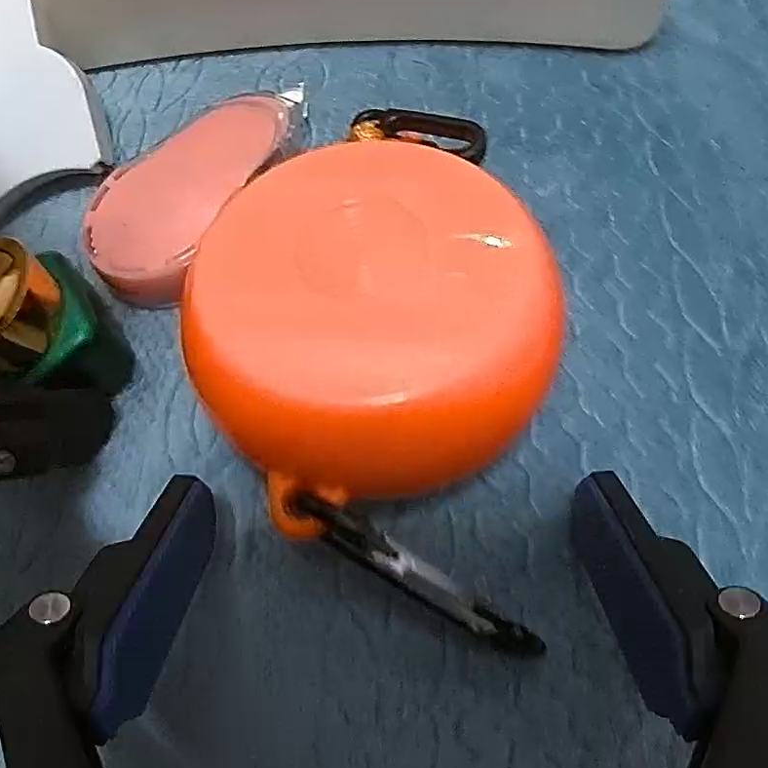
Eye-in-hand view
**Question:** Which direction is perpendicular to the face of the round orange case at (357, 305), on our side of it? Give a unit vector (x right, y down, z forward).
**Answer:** x=-0.10, y=-0.41, z=-0.91

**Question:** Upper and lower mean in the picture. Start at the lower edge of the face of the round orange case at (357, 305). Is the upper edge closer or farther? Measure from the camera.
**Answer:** Farther

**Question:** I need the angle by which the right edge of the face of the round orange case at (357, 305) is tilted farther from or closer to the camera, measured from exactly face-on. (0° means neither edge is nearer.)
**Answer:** Closer by 9 degrees

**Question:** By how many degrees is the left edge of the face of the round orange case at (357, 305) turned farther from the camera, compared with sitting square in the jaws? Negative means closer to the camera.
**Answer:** 5

